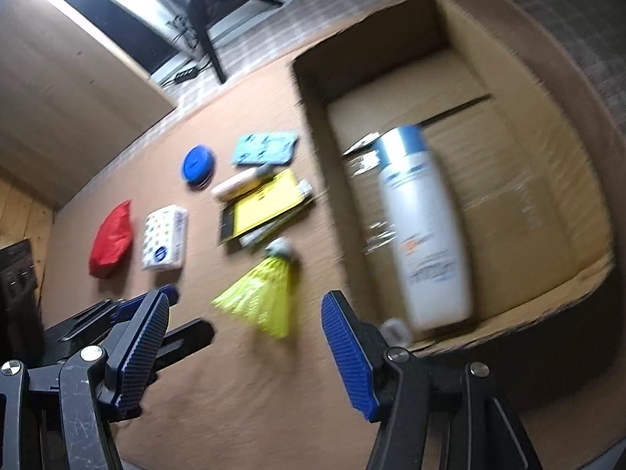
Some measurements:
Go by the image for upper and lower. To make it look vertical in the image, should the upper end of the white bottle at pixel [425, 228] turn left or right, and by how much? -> turn it 13° right
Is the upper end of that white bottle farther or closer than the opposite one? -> farther
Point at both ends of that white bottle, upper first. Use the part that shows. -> [394, 128] and [441, 330]
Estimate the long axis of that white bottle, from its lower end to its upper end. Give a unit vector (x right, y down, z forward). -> x=-0.09, y=-0.92, z=0.37
